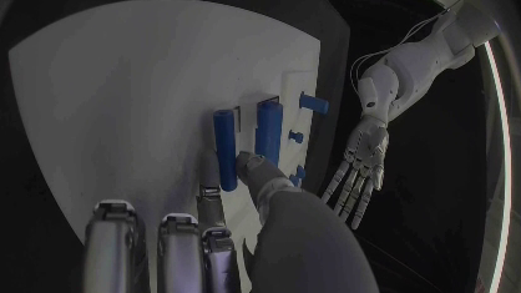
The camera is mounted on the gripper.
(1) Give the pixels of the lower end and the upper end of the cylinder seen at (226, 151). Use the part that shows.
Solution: (228, 191) and (223, 109)
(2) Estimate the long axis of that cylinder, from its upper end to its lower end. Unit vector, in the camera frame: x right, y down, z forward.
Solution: (-0.05, 0.91, 0.41)
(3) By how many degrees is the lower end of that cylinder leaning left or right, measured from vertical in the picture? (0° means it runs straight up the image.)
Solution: 3 degrees right
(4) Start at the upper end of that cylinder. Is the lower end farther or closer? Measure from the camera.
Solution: farther
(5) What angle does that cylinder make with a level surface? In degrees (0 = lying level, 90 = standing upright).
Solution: 1 degree
